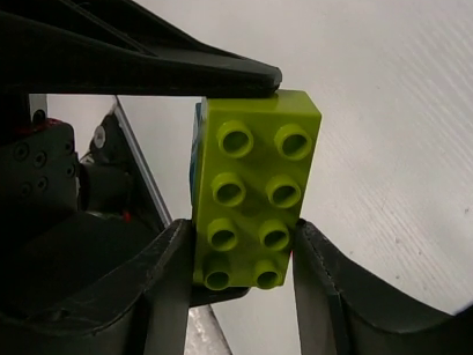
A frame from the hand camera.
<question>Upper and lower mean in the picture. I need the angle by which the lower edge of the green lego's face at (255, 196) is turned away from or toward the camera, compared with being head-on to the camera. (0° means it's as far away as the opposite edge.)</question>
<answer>Away from the camera by 29°</answer>
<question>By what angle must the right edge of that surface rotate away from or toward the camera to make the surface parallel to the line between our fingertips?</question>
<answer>Turn it toward the camera by 6°</answer>
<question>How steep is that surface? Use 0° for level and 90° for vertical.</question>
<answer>55°</answer>
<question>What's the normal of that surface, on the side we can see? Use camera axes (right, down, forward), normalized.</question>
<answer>(0.08, 0.44, -0.89)</answer>
